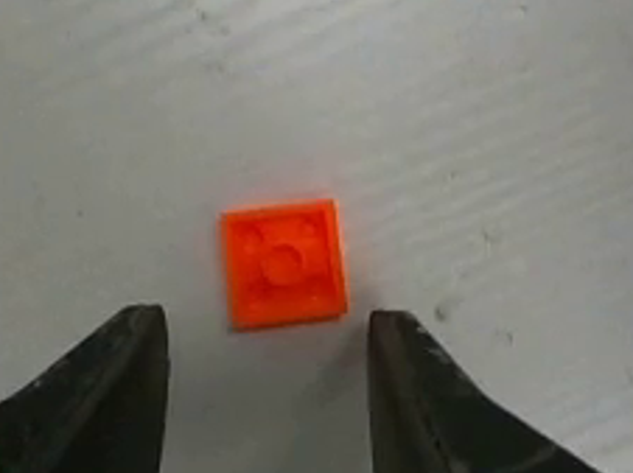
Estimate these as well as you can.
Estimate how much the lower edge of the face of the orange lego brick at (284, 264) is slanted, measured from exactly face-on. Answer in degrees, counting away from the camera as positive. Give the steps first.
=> Normal (right, down, forward): x=0.02, y=0.03, z=-1.00
Result: 3
